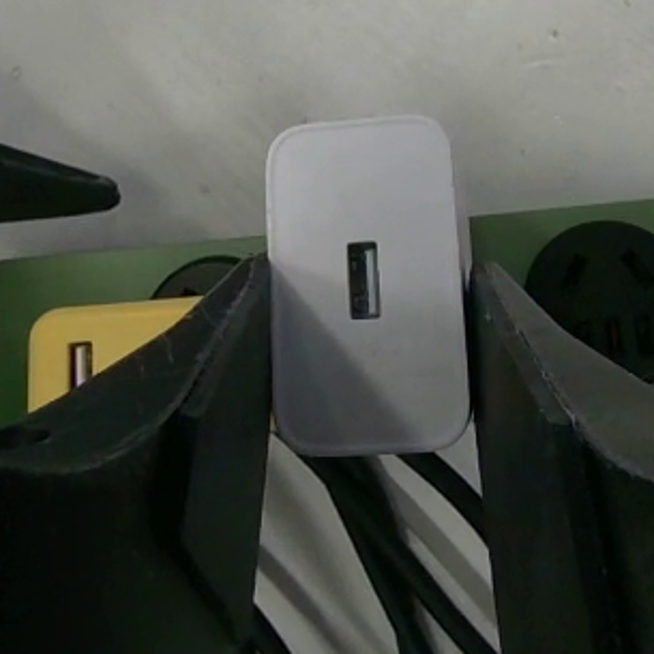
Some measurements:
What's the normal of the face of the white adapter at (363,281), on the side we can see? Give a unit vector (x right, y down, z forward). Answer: [-0.16, -0.12, -0.98]
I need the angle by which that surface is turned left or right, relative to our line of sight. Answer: 7 deg left.
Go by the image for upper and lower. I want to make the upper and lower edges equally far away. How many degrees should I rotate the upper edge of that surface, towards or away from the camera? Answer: Turn it 10 deg towards the camera.
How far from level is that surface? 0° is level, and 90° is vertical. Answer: 21 deg.
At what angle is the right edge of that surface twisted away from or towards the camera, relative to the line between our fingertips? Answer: 6 deg towards.
